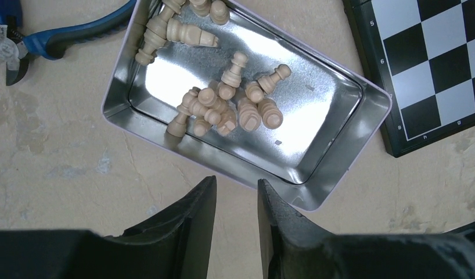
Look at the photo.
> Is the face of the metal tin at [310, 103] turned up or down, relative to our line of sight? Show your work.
Normal (right, down, forward): (-0.01, 0.34, -0.94)
Result: Down.
